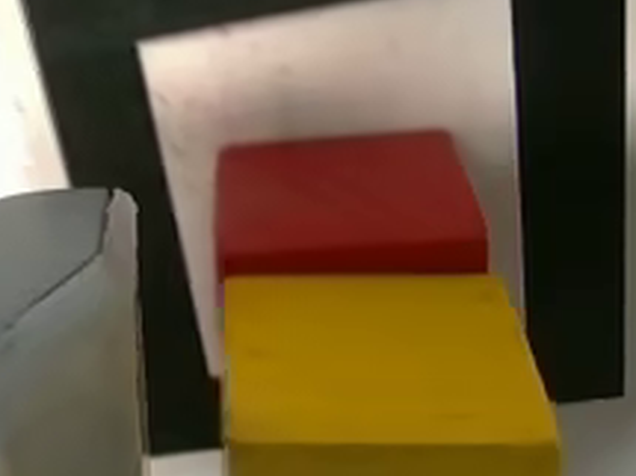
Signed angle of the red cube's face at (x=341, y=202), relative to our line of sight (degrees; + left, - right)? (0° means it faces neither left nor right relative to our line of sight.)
4

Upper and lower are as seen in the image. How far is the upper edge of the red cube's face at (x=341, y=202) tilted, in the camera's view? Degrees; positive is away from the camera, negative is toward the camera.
62

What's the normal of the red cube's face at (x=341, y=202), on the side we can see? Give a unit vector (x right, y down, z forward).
(-0.04, -0.87, -0.50)

